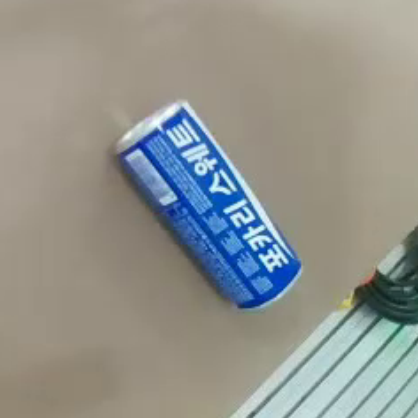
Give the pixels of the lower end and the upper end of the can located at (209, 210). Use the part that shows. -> (273, 302) and (144, 119)
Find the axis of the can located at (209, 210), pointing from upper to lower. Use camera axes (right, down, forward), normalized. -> x=0.55, y=0.79, z=0.25
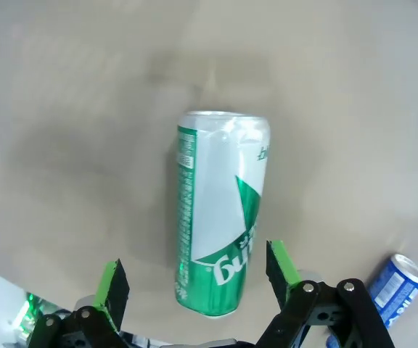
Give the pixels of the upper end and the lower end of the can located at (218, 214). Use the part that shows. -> (231, 112) and (202, 316)
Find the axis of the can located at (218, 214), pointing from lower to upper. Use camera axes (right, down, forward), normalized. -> x=0.11, y=-0.96, z=-0.24
